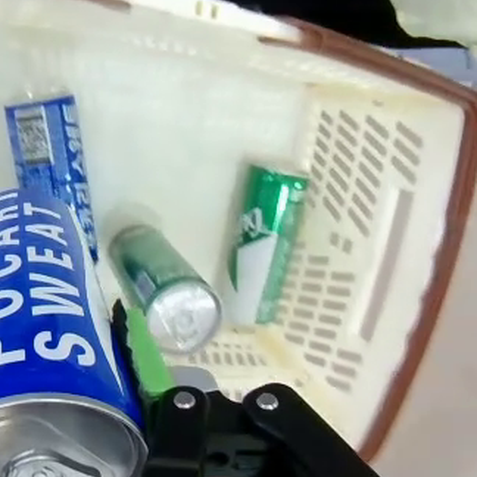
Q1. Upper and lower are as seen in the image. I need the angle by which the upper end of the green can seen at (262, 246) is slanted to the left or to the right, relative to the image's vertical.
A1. 12° to the right

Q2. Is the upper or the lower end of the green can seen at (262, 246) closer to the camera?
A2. The upper end

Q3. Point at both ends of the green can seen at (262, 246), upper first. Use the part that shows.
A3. (278, 166) and (243, 326)

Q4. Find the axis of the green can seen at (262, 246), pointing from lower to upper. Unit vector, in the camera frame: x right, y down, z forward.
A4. (0.20, -0.96, -0.22)

